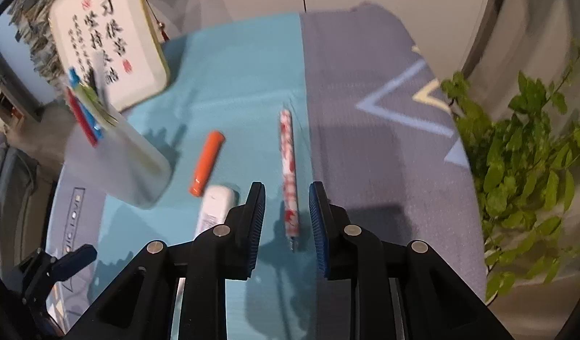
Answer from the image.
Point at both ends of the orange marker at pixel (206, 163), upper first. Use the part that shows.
(218, 131) and (194, 196)
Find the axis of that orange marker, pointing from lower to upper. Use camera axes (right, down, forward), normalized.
x=0.20, y=-0.92, z=0.34
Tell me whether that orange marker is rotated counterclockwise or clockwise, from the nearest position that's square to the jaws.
clockwise
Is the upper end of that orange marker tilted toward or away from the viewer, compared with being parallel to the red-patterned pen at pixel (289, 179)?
toward the viewer
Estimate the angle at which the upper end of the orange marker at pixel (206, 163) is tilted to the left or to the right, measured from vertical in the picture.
20 degrees to the right
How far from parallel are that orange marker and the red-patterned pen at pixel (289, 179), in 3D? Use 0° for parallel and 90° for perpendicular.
15 degrees
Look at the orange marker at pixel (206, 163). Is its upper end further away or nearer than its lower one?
further away
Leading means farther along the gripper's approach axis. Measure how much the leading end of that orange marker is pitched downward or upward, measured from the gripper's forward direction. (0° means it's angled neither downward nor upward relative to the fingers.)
45 degrees upward
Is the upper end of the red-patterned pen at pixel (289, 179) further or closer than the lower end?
further
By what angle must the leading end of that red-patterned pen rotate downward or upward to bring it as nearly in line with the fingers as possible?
turn it 42 degrees downward
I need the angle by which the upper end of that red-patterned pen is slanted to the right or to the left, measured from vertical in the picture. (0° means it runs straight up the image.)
3 degrees to the left
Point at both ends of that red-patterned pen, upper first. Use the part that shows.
(285, 109) and (293, 249)
